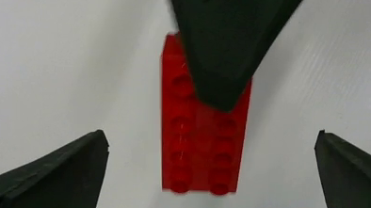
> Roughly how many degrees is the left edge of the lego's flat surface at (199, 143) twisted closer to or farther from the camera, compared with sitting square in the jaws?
Farther by 1°
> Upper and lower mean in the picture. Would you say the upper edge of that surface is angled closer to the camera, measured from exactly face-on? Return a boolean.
True
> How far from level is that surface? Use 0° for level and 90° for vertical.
24°
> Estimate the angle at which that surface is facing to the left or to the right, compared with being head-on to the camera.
Left by 5°
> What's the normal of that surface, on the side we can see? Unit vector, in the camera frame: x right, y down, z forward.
[-0.11, 0.44, -0.89]
